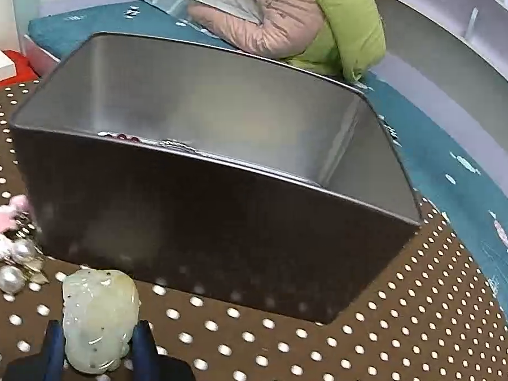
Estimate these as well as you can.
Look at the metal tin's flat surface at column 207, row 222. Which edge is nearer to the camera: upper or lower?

the upper edge

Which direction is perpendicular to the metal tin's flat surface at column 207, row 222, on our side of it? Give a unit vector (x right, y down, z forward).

(-0.01, 0.65, -0.76)

